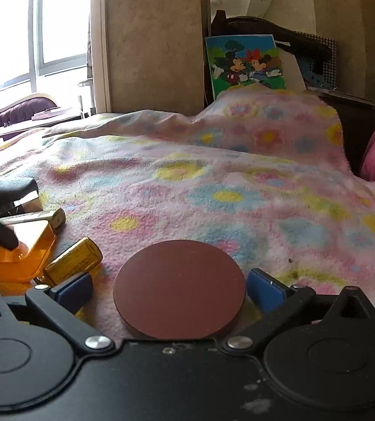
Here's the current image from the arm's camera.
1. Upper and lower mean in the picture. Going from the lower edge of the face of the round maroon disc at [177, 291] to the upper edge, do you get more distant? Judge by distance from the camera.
Yes
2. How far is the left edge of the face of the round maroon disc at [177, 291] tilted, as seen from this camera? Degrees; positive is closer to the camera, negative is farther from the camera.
-4
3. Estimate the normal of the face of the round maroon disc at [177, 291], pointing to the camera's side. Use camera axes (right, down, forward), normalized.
x=-0.04, y=-0.79, z=-0.62
